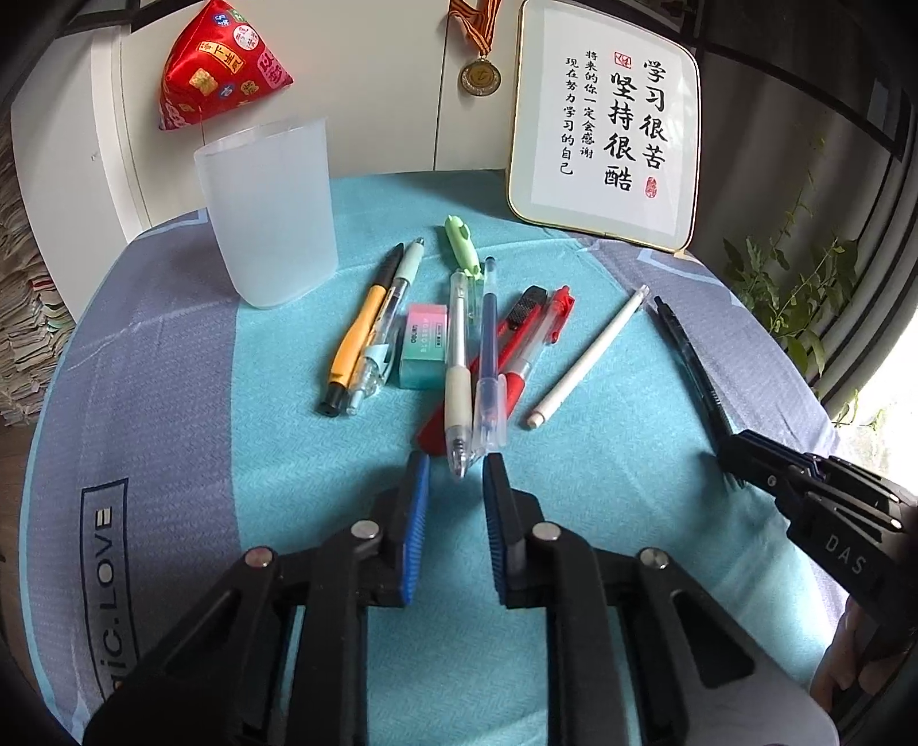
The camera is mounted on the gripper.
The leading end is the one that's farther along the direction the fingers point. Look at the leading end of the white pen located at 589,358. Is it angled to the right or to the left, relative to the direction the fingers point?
to the right
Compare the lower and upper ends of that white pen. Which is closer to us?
the lower end
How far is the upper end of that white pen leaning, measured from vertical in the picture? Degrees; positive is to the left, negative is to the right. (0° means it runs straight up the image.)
-40
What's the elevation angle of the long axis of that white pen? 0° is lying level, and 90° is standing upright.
0°
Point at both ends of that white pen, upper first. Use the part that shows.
647,285 and 527,429
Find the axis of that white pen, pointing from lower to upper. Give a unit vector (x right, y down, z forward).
x=0.67, y=-0.53, z=0.52
